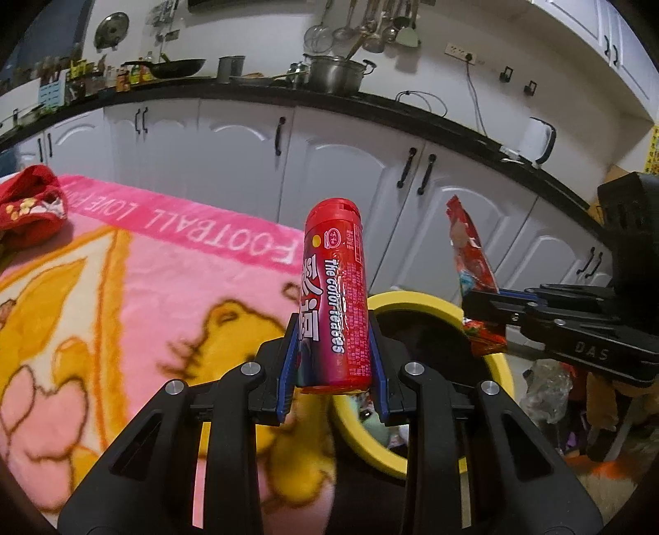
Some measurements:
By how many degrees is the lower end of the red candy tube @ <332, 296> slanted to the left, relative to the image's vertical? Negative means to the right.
1
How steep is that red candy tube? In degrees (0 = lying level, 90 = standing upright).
18°.
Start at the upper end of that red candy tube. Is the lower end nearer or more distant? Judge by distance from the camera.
Nearer.
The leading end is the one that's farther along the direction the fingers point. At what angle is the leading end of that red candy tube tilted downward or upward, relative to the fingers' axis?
41° up.
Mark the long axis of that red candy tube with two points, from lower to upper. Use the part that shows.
<330, 394> and <333, 198>
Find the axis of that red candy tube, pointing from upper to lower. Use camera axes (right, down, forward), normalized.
x=-0.02, y=0.85, z=-0.53
